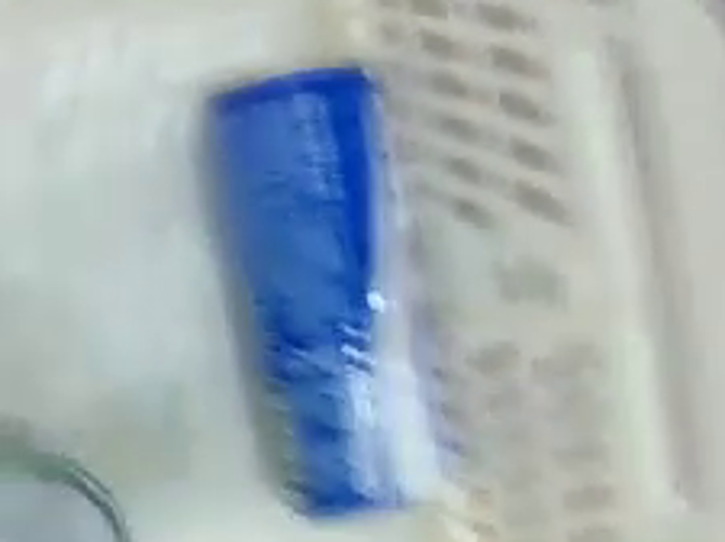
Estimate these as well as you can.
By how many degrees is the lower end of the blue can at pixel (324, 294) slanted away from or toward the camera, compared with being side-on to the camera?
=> Away from the camera by 4°.
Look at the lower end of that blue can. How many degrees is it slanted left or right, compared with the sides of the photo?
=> Right by 10°.
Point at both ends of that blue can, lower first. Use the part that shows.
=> (361, 514) and (283, 75)
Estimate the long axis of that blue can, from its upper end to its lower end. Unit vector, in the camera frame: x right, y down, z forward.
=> (0.17, 0.98, 0.05)
